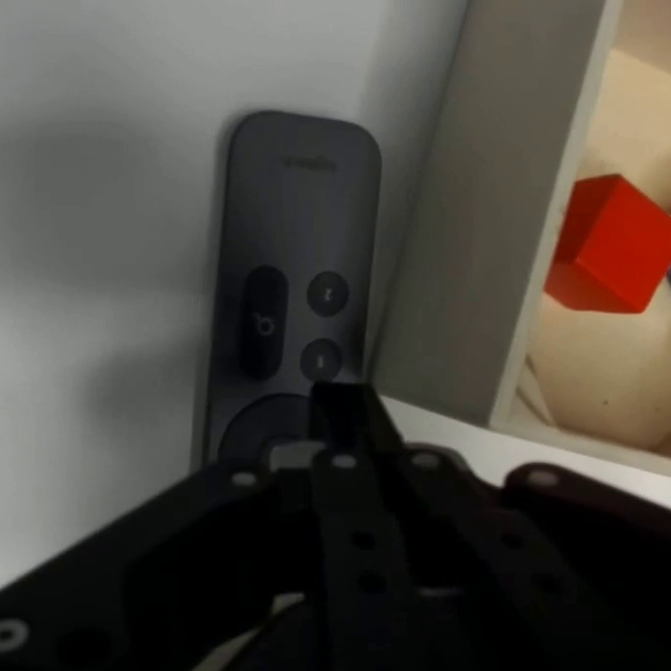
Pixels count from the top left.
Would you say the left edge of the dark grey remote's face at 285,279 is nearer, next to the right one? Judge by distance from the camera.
yes

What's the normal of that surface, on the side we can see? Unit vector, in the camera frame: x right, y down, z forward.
x=0.41, y=0.05, z=-0.91

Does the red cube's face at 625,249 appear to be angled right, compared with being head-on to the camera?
yes

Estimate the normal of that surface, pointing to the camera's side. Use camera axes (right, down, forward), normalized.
x=0.37, y=0.09, z=-0.92

